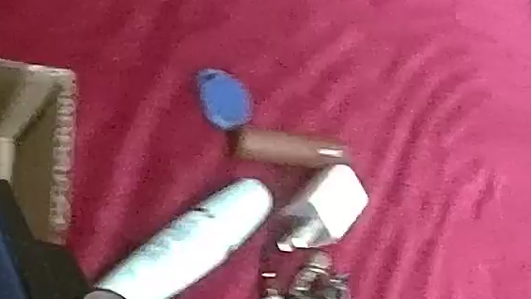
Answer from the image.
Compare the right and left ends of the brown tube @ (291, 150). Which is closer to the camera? Left.
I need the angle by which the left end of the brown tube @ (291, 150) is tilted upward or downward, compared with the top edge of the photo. 7 deg up.
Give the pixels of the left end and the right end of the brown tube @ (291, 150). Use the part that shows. (232, 142) and (349, 156)
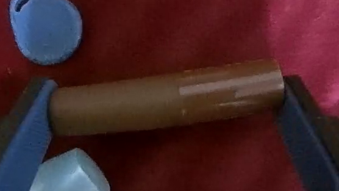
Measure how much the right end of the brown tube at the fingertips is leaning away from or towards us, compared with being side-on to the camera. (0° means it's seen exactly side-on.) 3 deg towards.
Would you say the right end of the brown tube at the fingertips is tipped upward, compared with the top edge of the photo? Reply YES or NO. YES
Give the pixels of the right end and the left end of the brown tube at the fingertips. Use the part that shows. (283, 80) and (49, 115)
